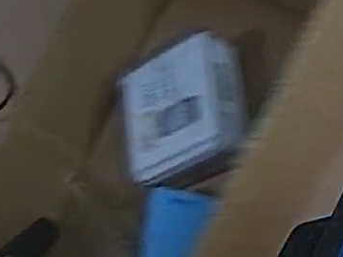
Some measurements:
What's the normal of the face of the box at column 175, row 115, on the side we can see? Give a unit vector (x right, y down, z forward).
[-0.70, -0.21, -0.68]

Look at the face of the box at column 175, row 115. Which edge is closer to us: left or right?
right

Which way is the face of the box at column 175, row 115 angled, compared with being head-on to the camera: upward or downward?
up

